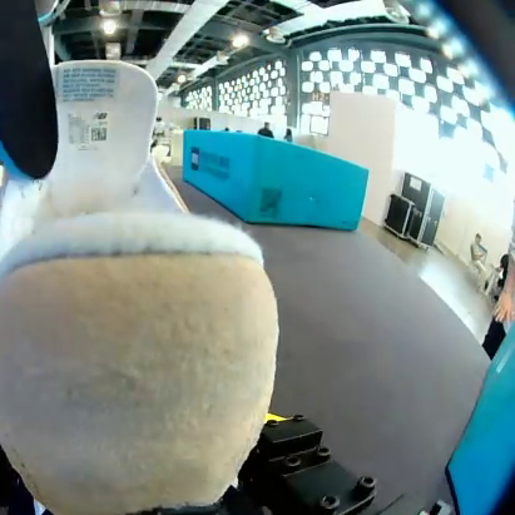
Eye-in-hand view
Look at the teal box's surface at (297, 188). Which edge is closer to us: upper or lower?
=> Upper.
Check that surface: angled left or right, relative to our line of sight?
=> Right.
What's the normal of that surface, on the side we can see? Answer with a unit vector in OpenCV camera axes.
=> (0.49, 0.47, -0.74)
